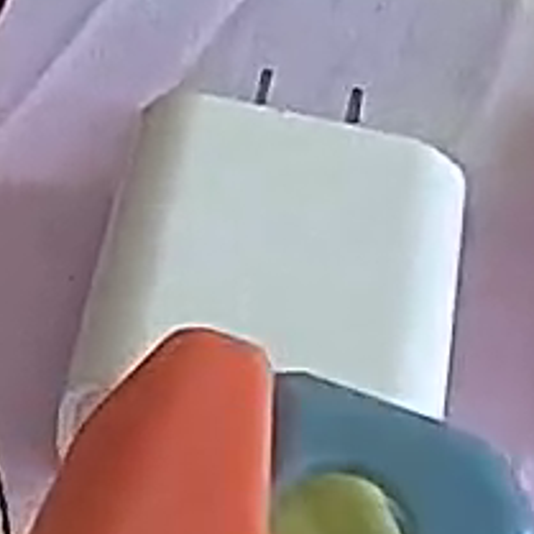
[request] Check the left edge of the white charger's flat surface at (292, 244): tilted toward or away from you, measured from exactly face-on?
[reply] toward me
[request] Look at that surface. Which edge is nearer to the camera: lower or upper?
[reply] the lower edge
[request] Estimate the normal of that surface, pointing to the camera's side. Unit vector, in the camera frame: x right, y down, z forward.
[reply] (0.12, -0.52, -0.84)
